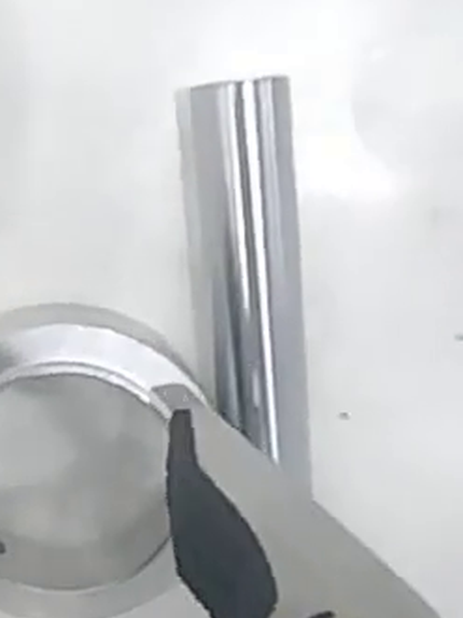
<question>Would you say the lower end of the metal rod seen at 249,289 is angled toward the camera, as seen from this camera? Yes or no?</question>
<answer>no</answer>
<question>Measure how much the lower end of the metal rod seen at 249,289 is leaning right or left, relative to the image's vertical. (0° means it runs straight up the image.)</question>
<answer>7 deg right</answer>
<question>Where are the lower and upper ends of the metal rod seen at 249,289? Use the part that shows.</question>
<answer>271,489 and 223,80</answer>
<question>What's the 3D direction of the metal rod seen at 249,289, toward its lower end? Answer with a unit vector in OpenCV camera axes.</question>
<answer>x=0.13, y=0.97, z=0.19</answer>
